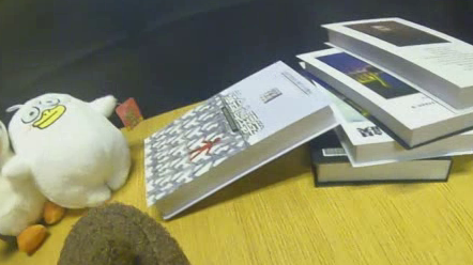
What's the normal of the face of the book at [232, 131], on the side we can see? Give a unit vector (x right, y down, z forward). x=-0.50, y=-0.70, z=-0.51
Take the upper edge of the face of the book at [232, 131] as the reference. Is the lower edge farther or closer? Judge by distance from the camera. closer
